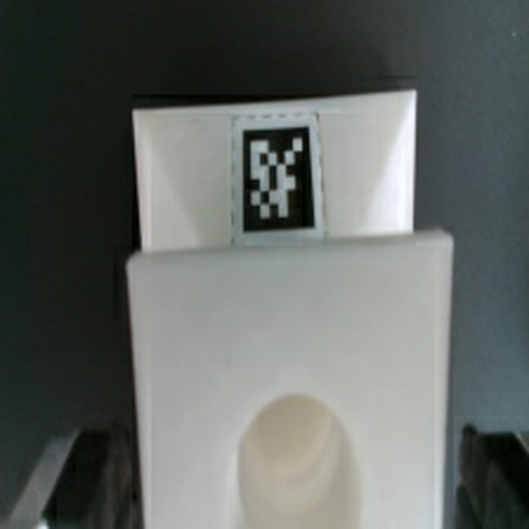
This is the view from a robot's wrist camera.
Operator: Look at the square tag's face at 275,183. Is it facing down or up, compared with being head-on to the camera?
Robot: Up
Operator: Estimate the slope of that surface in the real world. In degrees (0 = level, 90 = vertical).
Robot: 22°
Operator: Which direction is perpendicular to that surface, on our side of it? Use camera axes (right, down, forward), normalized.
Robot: (-0.02, -0.16, -0.99)
